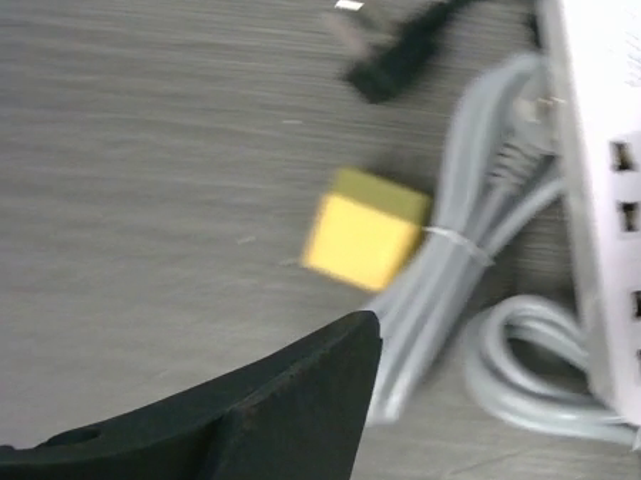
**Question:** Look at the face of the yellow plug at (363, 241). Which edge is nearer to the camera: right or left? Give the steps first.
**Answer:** Normal (right, down, forward): [-0.44, 0.00, -0.90]
Result: right

